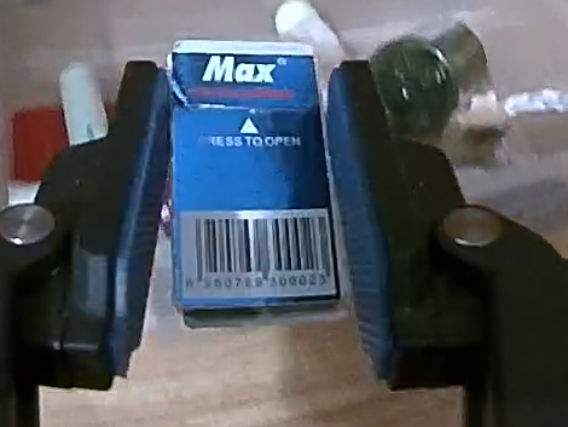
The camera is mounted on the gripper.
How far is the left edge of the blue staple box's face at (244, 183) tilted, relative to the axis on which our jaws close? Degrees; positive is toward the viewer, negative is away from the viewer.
4
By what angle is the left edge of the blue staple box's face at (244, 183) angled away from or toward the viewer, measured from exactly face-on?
5 deg toward.
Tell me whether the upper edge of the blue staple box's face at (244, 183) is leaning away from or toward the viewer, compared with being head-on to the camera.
Away.
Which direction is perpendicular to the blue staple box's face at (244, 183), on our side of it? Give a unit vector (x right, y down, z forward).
[0.13, -0.29, -0.95]
